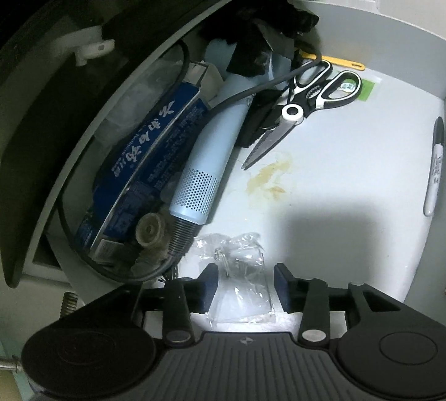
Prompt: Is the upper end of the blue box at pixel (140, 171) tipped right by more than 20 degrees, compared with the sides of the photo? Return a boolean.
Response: true

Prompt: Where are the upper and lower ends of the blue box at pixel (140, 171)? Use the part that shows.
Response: (202, 91) and (92, 259)

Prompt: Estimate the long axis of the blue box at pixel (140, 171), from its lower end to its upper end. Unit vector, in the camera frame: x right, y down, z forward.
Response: [0.57, -0.82, 0.02]

